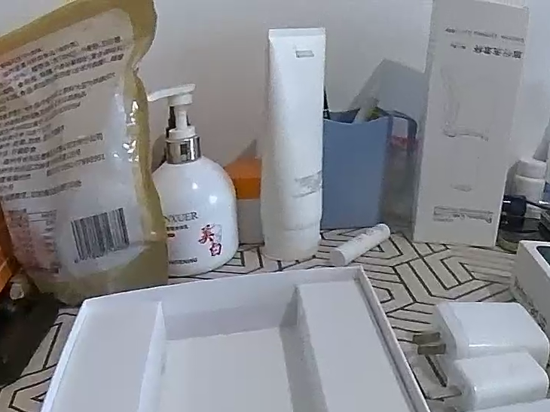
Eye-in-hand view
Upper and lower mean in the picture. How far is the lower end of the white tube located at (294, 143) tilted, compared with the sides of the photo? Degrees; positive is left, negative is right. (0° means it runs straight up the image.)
2
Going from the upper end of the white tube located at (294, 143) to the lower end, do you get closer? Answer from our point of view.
nope
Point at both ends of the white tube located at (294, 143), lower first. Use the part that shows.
(292, 260) and (300, 28)
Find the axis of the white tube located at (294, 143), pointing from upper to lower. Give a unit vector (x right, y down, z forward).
(0.02, 0.96, 0.28)
